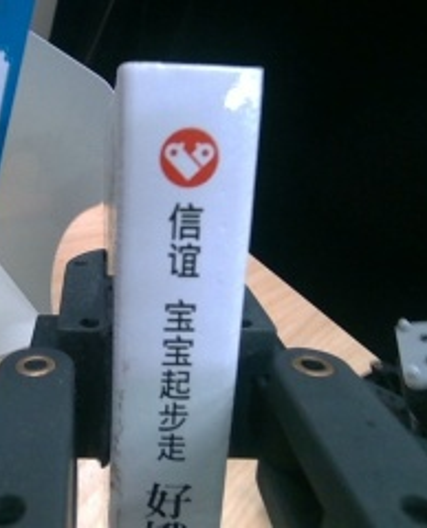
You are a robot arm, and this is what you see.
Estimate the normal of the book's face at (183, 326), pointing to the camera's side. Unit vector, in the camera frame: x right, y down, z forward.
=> (0.22, 0.27, -0.94)
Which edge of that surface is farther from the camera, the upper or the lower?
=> lower
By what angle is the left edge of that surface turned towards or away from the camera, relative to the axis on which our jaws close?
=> 0°
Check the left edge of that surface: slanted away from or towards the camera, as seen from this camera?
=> towards
